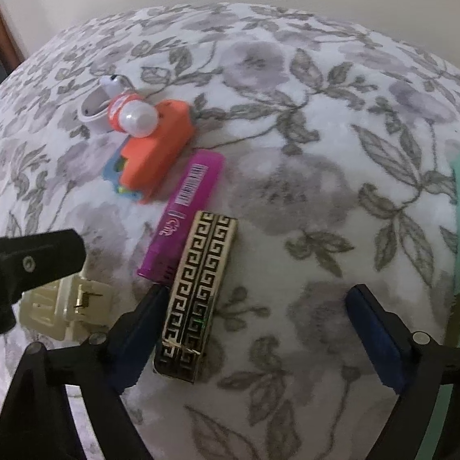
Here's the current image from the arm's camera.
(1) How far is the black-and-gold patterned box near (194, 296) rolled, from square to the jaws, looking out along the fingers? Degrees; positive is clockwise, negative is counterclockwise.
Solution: 17
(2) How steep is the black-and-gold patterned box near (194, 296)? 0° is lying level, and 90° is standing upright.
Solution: 1°
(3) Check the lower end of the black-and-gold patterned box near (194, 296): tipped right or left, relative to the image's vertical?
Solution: Left
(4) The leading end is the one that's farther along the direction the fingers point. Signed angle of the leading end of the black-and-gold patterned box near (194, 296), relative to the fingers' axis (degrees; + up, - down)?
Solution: 52
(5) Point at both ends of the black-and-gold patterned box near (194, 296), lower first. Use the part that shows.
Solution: (173, 378) and (219, 213)
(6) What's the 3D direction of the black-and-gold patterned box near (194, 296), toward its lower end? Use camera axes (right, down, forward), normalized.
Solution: (-0.27, 0.91, -0.31)
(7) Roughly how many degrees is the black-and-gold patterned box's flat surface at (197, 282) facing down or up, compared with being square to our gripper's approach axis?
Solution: Up by 37°
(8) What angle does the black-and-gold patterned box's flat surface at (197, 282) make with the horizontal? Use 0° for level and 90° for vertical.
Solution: 8°
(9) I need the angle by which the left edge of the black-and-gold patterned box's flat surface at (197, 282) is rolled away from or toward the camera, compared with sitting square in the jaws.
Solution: Toward the camera by 6°
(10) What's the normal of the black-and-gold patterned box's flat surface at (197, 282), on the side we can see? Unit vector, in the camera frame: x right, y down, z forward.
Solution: (0.00, -0.32, -0.95)
